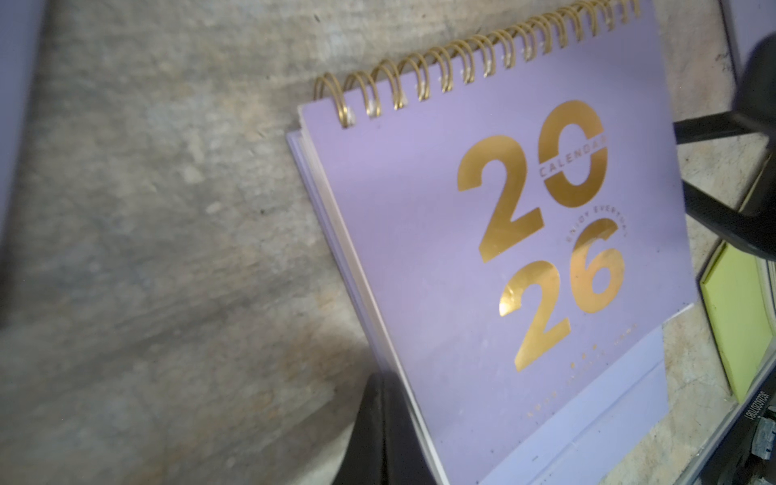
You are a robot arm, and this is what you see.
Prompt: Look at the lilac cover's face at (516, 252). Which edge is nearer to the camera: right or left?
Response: the left edge

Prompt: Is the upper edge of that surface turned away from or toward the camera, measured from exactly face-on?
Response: toward the camera

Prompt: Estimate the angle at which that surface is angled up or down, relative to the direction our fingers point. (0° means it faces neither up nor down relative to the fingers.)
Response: 22° up

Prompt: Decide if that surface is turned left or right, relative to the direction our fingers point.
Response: right

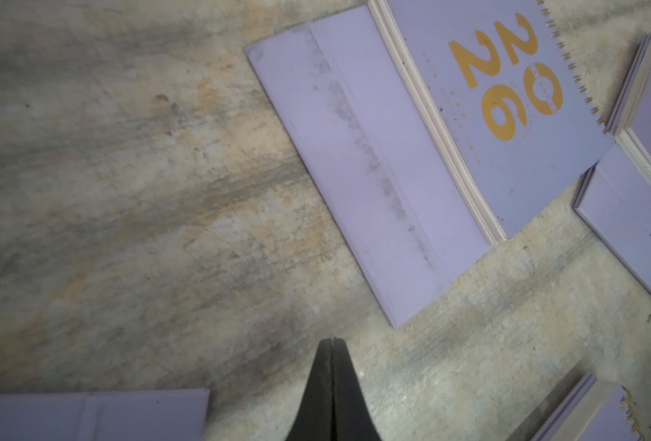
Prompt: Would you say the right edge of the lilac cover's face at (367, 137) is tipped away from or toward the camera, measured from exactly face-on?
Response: away from the camera

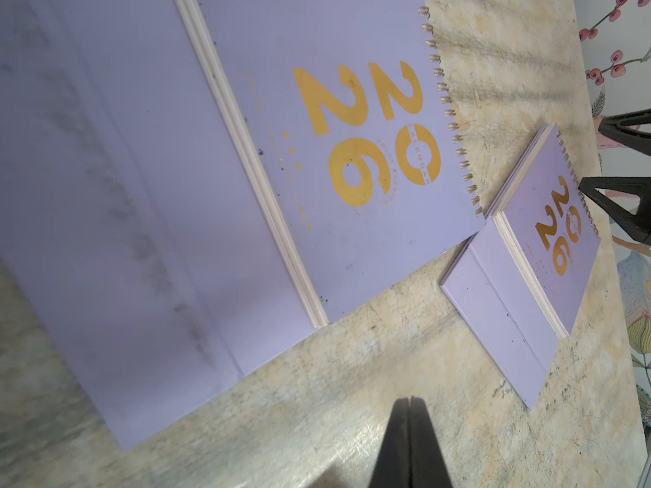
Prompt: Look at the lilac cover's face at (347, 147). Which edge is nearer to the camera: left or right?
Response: the left edge

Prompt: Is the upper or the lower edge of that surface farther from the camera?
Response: the upper edge

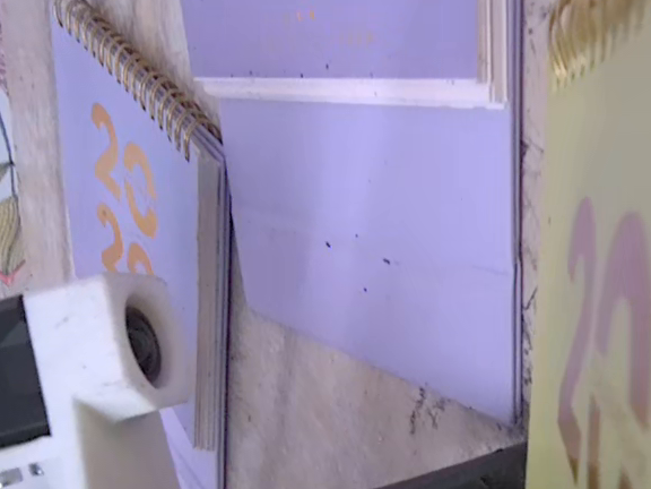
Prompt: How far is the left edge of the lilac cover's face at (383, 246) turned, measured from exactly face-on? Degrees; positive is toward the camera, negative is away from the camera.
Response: -57

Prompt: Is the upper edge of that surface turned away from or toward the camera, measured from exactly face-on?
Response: toward the camera

